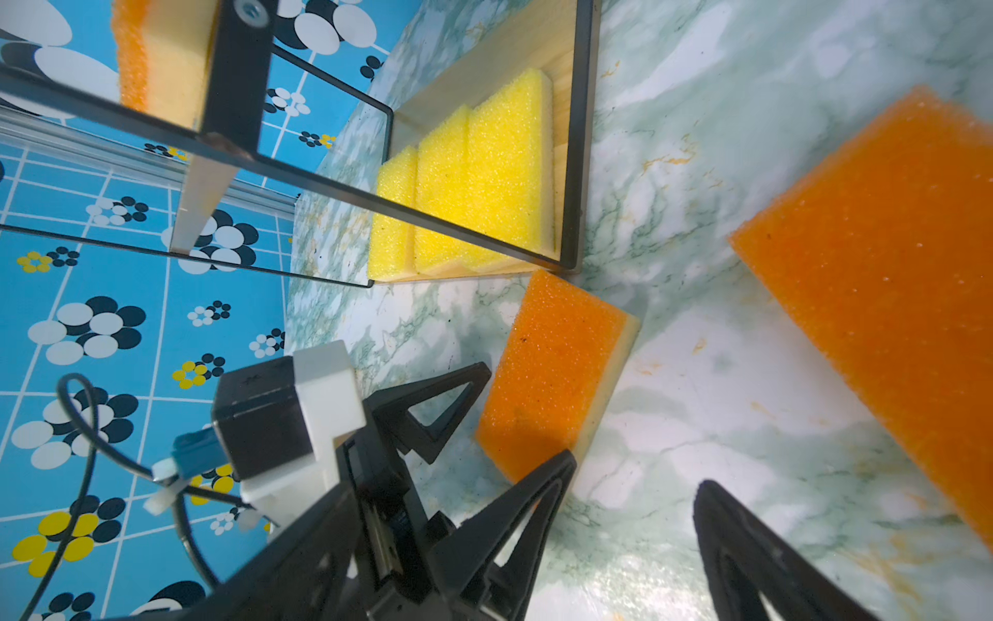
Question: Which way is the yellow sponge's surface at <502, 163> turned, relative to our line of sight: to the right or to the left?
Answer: left

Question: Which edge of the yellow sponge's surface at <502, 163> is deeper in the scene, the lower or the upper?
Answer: upper

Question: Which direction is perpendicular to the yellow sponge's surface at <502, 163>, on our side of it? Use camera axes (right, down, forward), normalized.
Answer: (-0.73, -0.11, -0.67)

